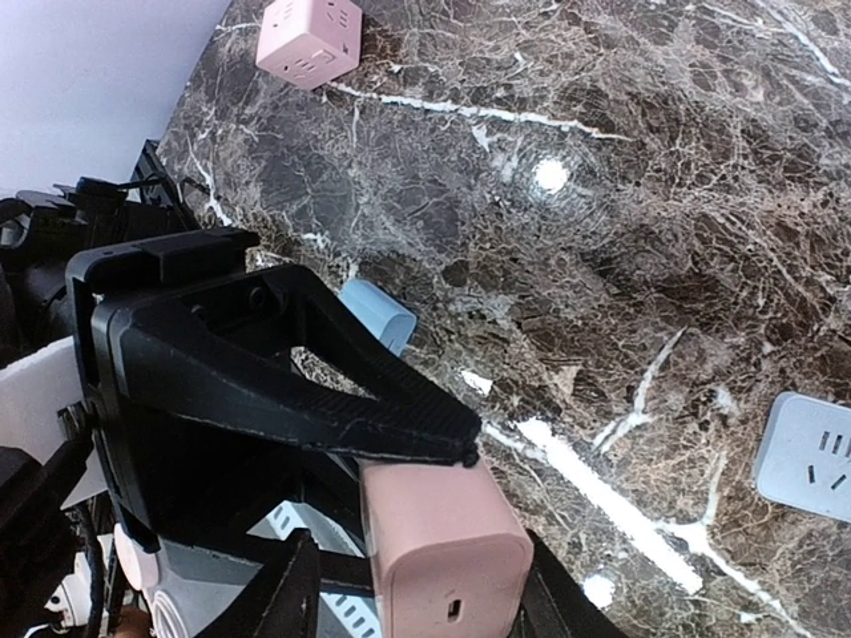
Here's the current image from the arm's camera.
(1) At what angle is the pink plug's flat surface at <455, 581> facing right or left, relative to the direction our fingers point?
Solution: 11 degrees right
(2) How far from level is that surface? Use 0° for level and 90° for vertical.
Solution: 50 degrees
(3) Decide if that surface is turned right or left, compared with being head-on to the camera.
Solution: right
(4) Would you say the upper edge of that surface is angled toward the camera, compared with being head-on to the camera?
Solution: yes
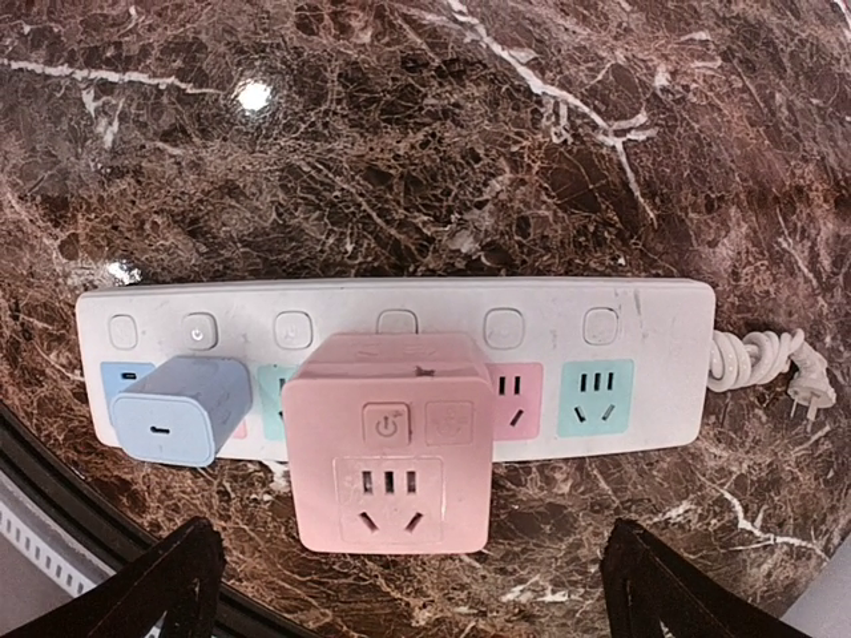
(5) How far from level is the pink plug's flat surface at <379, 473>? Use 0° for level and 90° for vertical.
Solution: 1 degree
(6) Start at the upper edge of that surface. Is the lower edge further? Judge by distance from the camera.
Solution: yes
